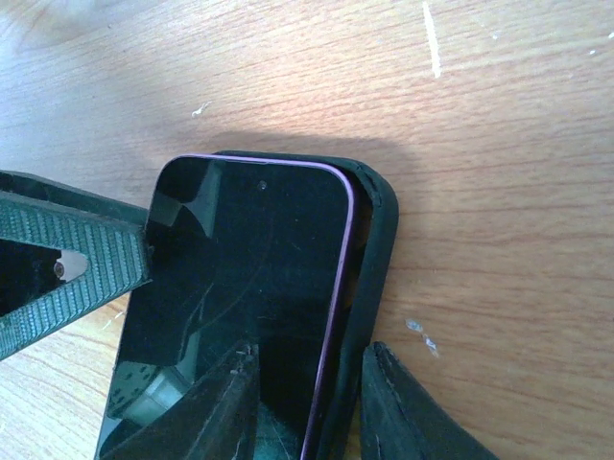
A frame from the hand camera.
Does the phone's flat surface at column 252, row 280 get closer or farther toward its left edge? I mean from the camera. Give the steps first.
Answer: Normal (right, down, forward): (-0.50, -0.13, -0.85)
Result: Farther.
